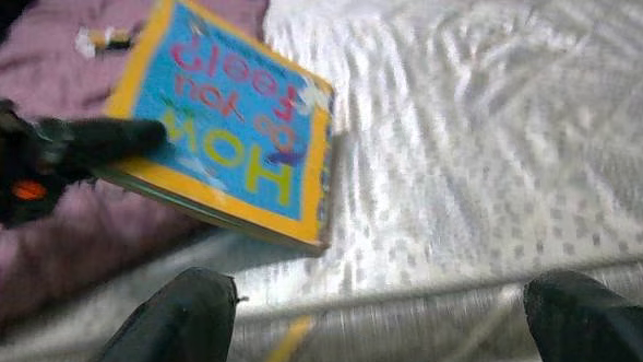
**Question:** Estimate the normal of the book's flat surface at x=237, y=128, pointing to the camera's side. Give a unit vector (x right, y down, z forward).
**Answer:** (0.55, -0.53, -0.65)

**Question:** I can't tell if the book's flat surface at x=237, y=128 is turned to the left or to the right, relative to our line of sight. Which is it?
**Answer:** Right

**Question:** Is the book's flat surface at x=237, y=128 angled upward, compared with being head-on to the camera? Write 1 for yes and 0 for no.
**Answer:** 1

